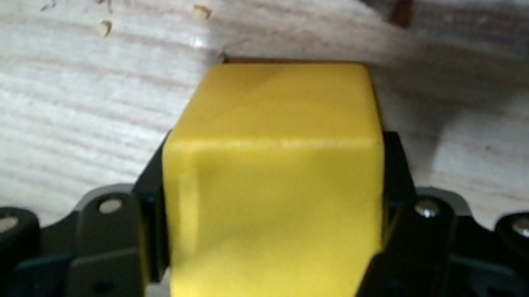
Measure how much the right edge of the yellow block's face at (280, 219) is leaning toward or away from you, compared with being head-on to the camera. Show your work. Normal (right, down, forward): x=-0.03, y=0.43, z=-0.90
Result: 0 degrees
